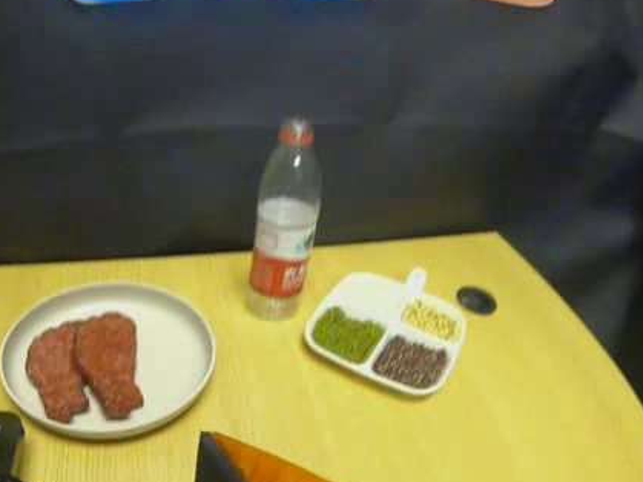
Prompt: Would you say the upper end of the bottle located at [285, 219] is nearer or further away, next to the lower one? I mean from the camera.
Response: nearer

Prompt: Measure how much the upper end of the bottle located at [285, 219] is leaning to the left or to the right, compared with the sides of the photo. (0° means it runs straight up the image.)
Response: 7° right

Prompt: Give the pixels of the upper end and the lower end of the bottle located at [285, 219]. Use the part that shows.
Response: [295, 118] and [268, 319]

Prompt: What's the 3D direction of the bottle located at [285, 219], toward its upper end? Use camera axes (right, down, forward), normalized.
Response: [0.15, -0.93, -0.34]

